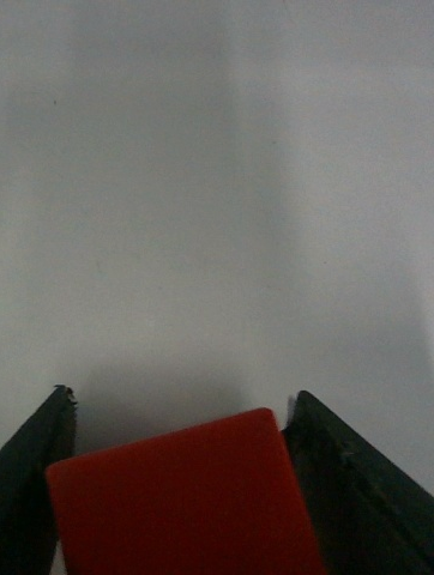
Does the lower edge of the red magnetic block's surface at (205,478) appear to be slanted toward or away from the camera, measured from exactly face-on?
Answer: Toward
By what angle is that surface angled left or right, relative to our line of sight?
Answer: 4° right
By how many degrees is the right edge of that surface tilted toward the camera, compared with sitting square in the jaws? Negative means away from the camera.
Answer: 4
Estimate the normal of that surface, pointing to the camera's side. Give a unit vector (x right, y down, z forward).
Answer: x=0.08, y=-0.53, z=-0.84
